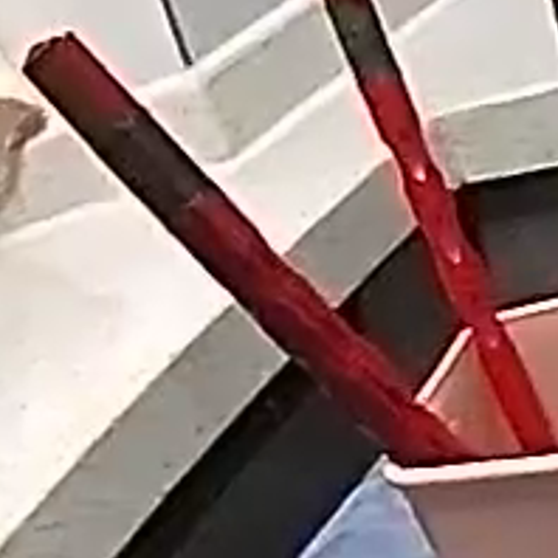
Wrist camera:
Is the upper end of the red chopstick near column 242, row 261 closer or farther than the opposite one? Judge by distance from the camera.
Closer

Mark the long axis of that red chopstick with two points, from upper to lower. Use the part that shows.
column 36, row 42 and column 457, row 479

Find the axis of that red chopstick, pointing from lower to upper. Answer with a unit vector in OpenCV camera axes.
x=-0.69, y=-0.69, z=-0.24

